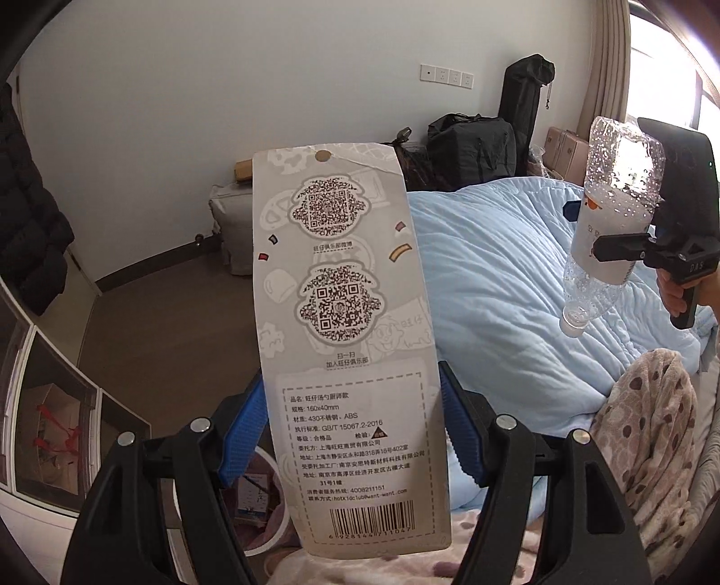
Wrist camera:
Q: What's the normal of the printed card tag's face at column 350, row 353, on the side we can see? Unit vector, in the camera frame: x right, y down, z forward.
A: [-0.06, -0.24, -0.97]
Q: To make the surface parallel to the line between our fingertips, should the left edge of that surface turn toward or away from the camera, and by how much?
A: turn it toward the camera by 5 deg
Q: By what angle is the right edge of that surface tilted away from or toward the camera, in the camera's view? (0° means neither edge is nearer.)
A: toward by 6 deg
